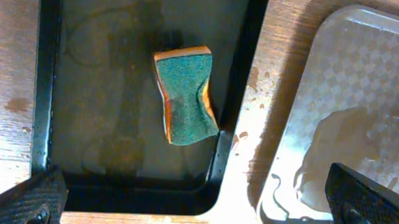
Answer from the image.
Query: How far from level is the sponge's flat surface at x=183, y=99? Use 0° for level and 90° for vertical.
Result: 5°.
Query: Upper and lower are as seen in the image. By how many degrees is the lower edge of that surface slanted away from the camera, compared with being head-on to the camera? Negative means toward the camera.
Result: 23
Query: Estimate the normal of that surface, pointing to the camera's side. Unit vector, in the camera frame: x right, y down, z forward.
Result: x=0.16, y=0.42, z=-0.89
